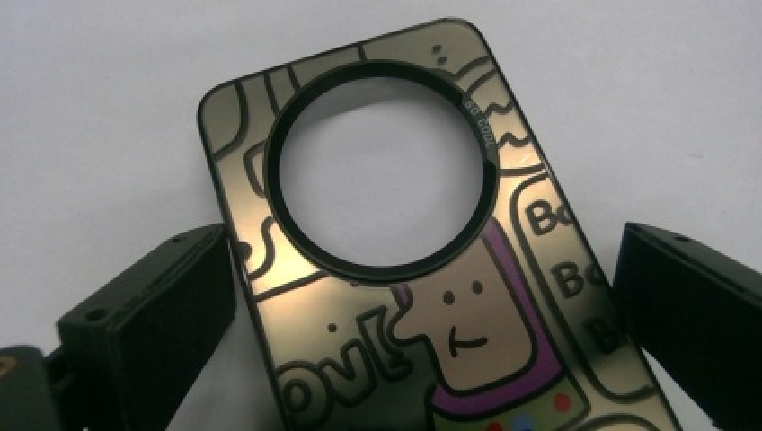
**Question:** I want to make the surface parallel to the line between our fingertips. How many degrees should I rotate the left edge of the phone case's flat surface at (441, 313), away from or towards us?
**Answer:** 0°.

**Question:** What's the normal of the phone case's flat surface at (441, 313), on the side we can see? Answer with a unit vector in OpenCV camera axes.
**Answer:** [0.01, -0.23, -0.97]

